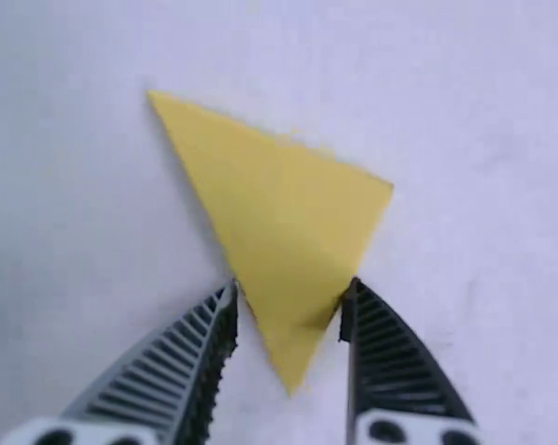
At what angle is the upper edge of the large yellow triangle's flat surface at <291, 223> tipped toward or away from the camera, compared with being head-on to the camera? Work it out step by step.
Normal (right, down, forward): [-0.04, 0.15, -0.99]
Result: Toward the camera by 9°
